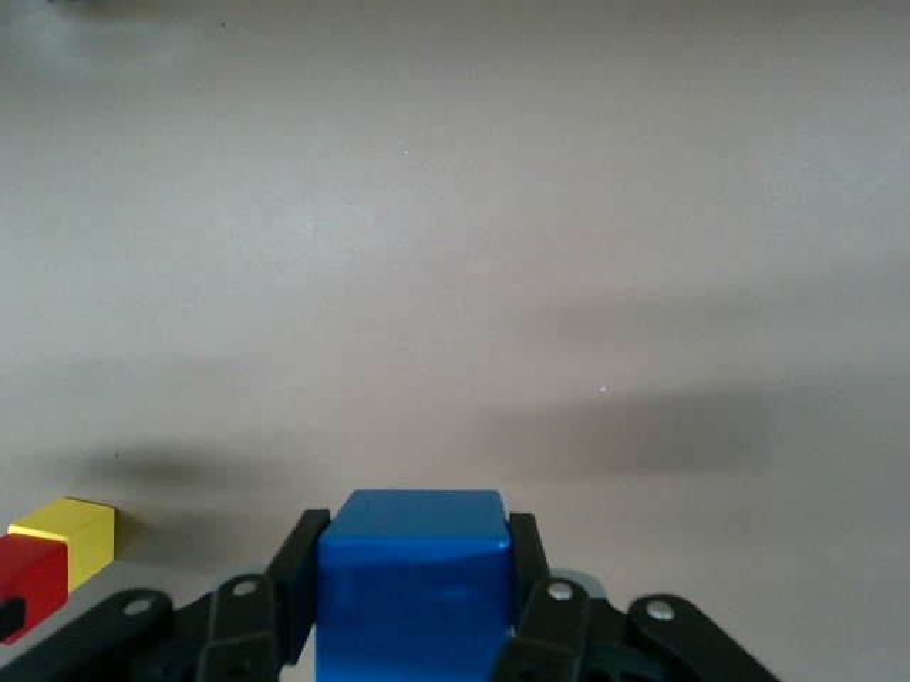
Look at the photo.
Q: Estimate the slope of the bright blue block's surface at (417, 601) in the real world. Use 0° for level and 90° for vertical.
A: 14 degrees
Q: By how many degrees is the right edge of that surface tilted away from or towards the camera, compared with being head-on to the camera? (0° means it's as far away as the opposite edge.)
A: 5 degrees towards the camera
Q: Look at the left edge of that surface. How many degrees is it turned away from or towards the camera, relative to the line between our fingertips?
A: 1 degree away from the camera
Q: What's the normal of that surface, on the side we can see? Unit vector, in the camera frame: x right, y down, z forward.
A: [-0.01, -0.04, -1.00]
